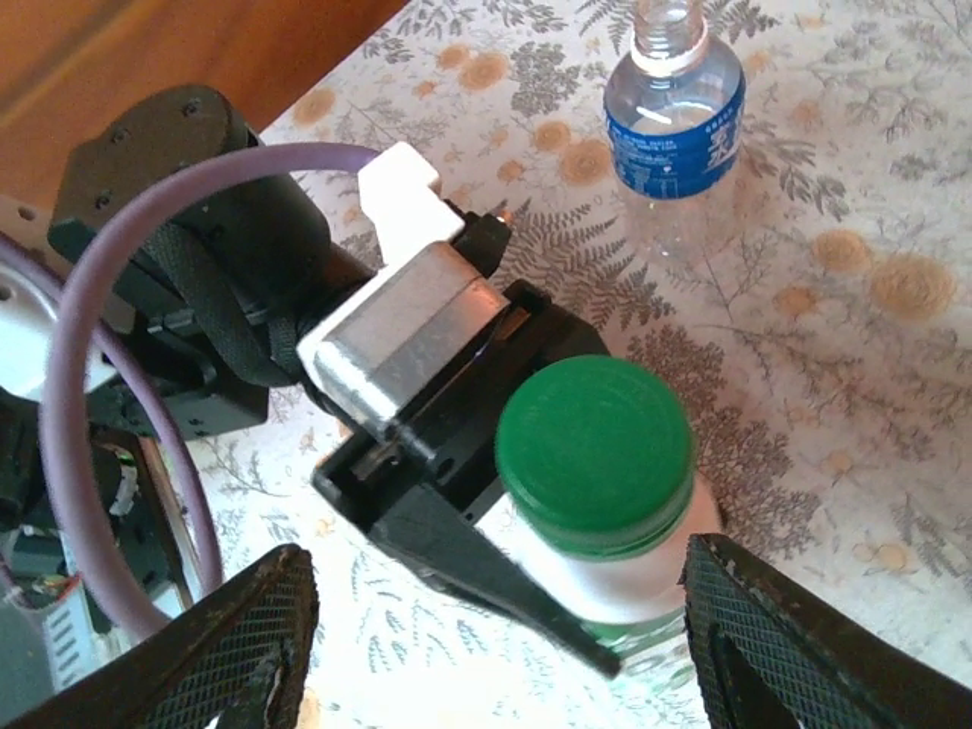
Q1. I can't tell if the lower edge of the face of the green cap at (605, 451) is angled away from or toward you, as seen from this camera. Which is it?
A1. toward

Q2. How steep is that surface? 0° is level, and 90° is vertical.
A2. 8 deg

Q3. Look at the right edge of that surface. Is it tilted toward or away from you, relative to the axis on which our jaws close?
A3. toward

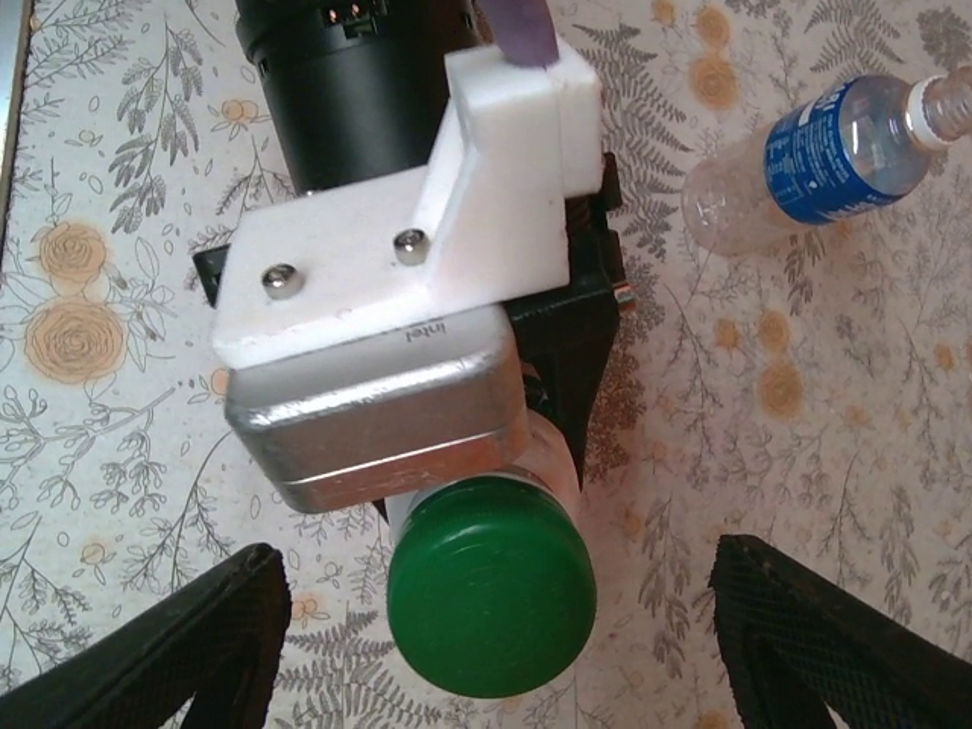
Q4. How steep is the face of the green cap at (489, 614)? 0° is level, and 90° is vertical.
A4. 27 deg

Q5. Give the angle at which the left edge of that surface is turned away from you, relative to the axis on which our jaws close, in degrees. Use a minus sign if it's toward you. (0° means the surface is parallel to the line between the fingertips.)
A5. -2

